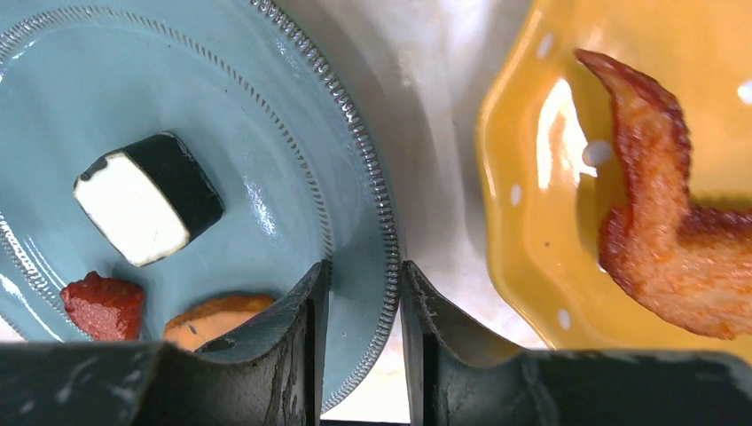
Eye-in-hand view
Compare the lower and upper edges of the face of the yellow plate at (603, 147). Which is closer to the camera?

Upper

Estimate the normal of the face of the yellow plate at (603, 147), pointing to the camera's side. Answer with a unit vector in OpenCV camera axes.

[-0.21, 0.38, -0.90]

